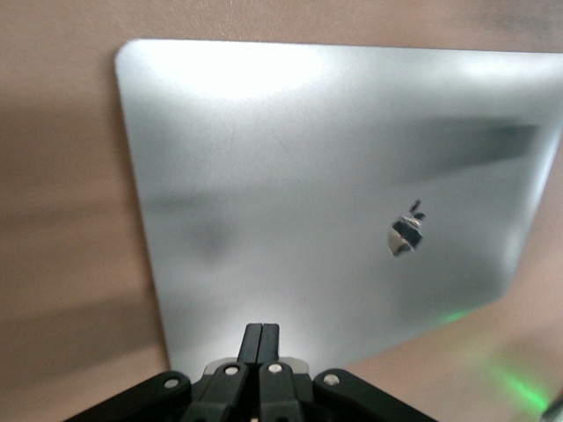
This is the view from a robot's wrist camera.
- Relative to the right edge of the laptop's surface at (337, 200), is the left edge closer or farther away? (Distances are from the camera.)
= closer
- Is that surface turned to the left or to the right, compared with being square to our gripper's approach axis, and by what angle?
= 27 degrees to the right
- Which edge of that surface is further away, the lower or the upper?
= the lower edge
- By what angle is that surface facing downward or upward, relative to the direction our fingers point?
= 19 degrees downward
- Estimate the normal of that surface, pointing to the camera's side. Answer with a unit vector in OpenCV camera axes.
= (0.44, 0.35, -0.83)
